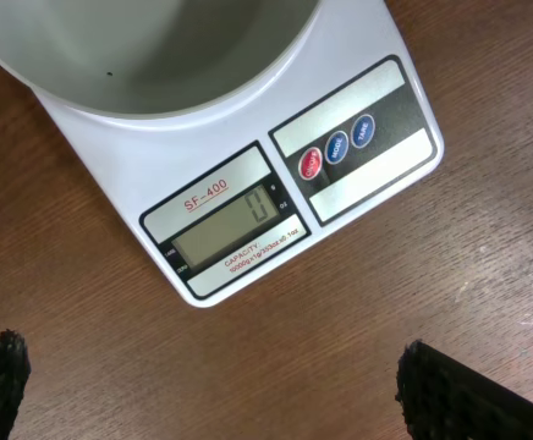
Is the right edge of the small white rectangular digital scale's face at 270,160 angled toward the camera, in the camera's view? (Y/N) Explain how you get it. Normal (right, down, forward): x=0.20, y=0.28, z=-0.94
Result: N
